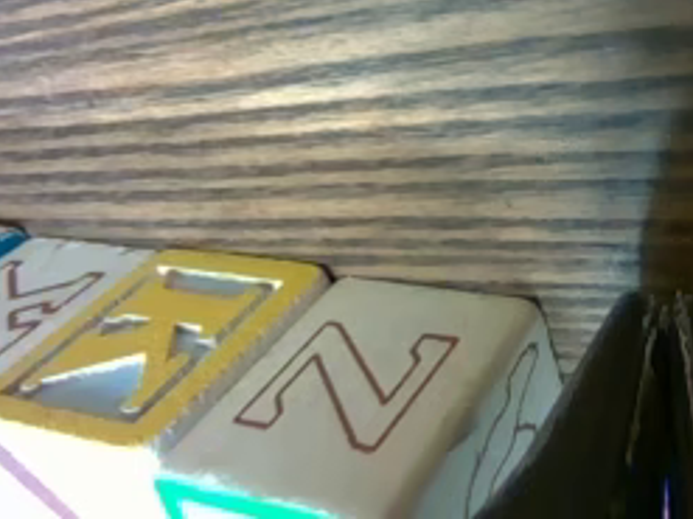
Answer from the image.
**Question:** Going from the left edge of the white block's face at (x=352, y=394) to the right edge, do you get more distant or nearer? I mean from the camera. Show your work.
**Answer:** Normal (right, down, forward): (-0.30, -0.80, -0.52)
Result: Nearer.

